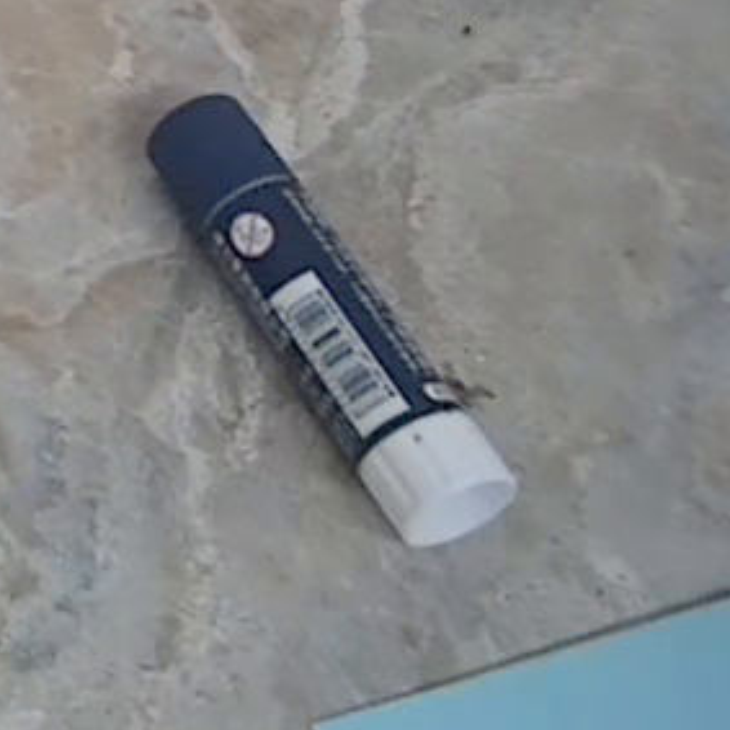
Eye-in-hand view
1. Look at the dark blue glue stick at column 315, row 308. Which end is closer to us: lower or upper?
lower
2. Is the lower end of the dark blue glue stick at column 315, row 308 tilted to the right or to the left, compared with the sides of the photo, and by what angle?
right by 35°
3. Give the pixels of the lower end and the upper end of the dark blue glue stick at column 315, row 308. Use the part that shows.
column 470, row 532 and column 176, row 108
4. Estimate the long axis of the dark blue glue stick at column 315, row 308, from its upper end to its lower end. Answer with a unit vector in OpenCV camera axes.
x=0.51, y=0.79, z=-0.35
